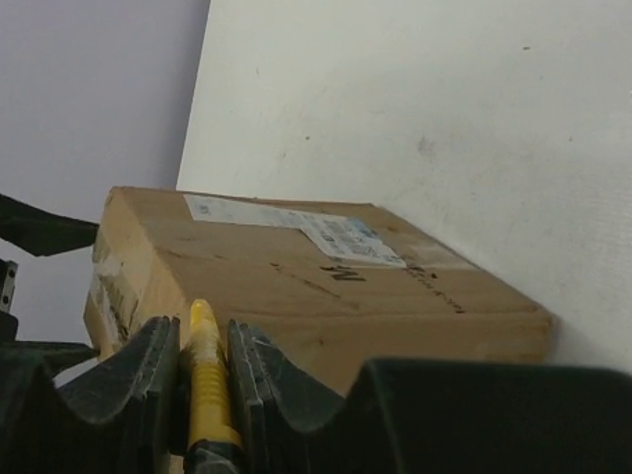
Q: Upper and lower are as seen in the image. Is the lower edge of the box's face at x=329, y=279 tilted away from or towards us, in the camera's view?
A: towards us
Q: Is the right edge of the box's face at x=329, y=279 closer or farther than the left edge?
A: farther
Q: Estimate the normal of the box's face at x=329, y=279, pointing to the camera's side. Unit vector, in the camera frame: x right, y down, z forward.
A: [0.26, -0.91, -0.33]
